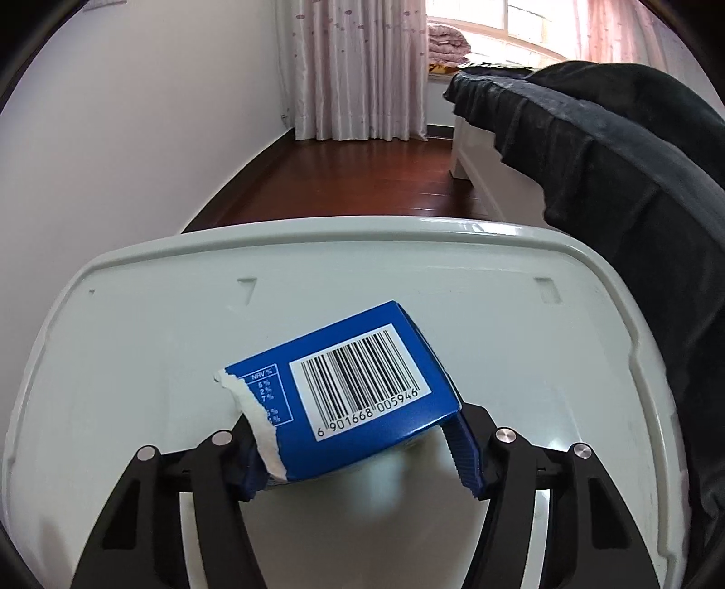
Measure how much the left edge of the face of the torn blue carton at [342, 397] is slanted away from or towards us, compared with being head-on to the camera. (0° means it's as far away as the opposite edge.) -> Away by 5 degrees.
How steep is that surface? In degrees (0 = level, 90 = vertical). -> 4 degrees.
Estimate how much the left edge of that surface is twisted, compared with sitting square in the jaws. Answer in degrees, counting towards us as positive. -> 0
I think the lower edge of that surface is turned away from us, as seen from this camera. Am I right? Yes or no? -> No.
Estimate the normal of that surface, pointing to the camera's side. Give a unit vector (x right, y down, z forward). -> [-0.01, -0.62, -0.79]
